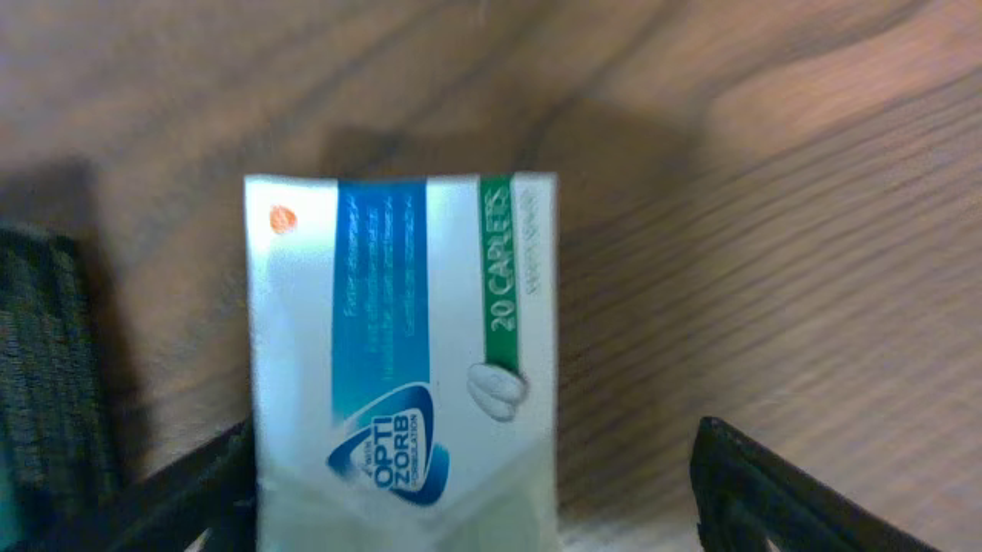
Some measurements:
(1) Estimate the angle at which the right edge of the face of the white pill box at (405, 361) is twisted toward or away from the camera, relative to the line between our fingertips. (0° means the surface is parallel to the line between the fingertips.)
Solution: away from the camera by 6°
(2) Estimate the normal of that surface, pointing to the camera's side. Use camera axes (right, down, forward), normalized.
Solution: (0.10, -0.07, -0.99)
